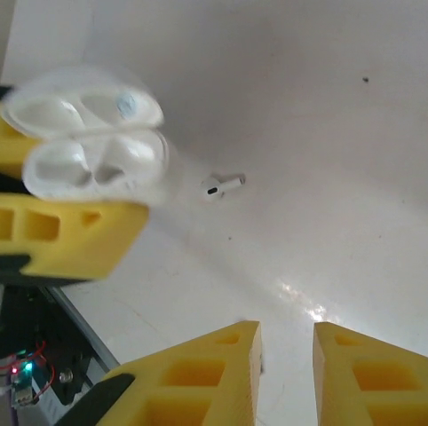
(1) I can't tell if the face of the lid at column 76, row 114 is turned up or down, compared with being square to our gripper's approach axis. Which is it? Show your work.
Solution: Normal (right, down, forward): [-0.03, 0.88, -0.47]
Fingers: [0.18, -0.45, 0.88]
Result: Down
